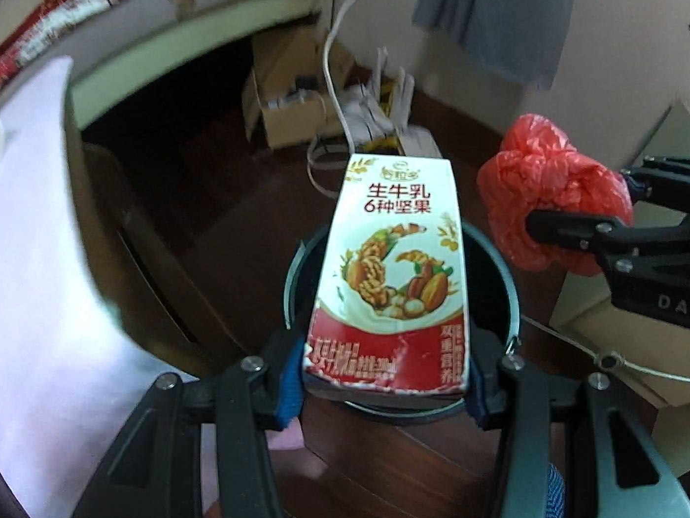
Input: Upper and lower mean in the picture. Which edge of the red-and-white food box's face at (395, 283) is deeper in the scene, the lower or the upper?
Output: The upper edge
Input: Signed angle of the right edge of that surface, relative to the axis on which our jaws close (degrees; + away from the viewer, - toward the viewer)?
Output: -4
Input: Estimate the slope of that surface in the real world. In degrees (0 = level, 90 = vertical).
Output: 12°
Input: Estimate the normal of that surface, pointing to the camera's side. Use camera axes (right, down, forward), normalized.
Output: x=-0.14, y=-0.57, z=-0.81
